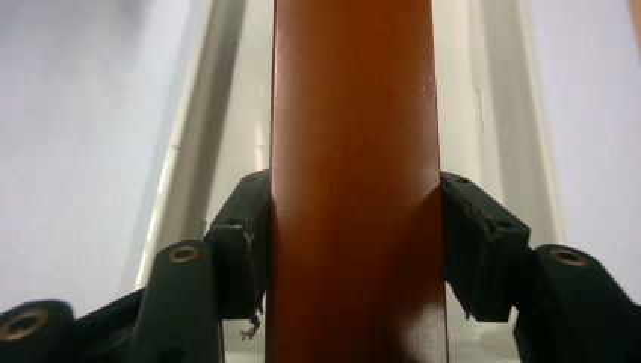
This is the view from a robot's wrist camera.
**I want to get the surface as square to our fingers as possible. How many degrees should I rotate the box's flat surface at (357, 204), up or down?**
Turn it 24° down

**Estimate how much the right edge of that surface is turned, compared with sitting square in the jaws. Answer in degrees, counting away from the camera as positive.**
1

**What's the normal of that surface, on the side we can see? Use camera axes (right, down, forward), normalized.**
(0.03, -0.10, -0.99)

